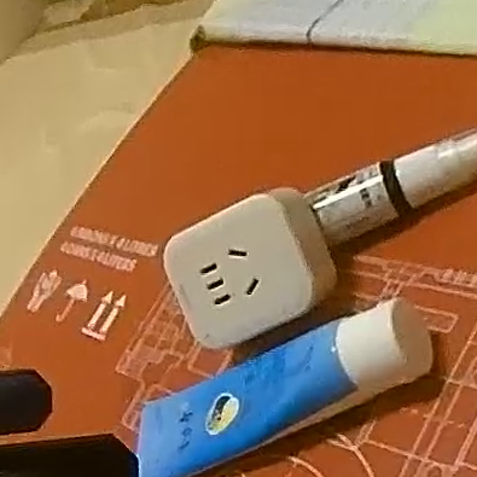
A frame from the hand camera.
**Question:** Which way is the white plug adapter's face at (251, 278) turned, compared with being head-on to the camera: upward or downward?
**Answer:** down

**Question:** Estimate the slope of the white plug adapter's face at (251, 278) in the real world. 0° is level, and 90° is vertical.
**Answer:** 47°

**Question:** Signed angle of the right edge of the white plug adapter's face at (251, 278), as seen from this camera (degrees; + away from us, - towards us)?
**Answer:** -25

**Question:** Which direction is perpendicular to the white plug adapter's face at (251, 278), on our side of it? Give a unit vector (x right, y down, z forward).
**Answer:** [-0.43, 0.11, -0.89]

